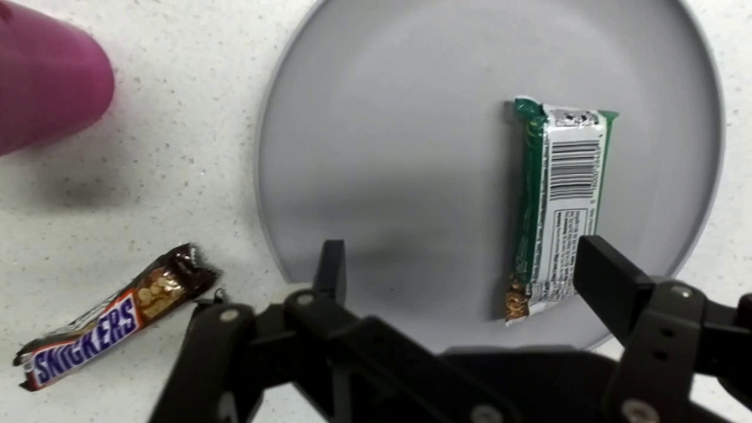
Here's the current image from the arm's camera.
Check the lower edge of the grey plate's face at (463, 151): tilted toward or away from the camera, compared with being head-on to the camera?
Away
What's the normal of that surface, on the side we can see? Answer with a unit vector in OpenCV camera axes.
(0.01, 0.29, -0.96)
